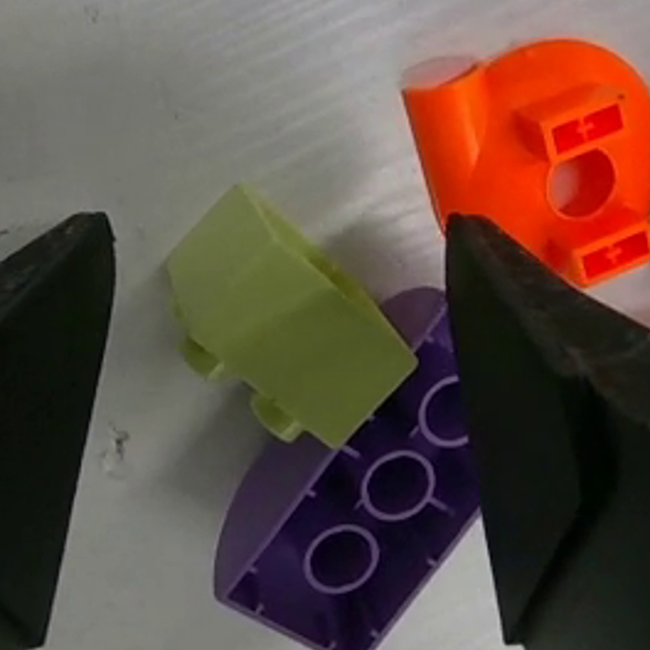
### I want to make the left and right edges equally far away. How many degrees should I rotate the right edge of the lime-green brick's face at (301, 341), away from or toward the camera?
turn it 14° toward the camera

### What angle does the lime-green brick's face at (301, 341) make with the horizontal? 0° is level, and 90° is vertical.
1°

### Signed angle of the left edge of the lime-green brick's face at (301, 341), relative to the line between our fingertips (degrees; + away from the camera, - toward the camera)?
-14

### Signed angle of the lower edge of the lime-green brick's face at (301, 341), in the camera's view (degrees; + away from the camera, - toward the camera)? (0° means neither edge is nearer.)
23

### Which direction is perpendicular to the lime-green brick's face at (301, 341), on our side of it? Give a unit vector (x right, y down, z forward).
[0.25, 0.37, -0.89]

